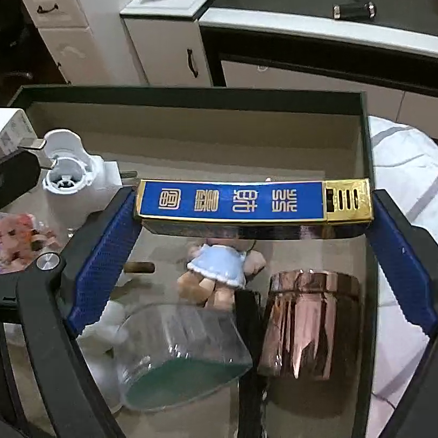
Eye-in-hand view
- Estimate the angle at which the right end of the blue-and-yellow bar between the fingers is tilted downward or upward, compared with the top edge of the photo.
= 1 deg up
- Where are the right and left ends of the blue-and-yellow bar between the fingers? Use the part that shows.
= [372, 203] and [135, 206]
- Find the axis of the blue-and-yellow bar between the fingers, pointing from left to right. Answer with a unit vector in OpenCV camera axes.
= [0.98, 0.01, -0.21]
